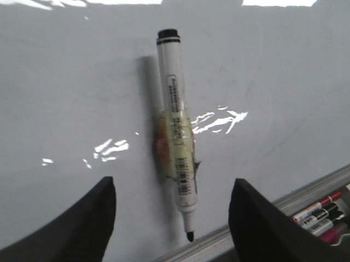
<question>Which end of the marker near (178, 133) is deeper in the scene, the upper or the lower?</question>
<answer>lower</answer>
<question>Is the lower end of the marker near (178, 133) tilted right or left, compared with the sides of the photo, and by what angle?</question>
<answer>right by 6°</answer>
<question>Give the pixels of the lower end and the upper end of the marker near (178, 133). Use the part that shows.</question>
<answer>(190, 241) and (167, 29)</answer>
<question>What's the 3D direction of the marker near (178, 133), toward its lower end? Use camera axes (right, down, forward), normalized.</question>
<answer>x=0.11, y=0.98, z=0.13</answer>
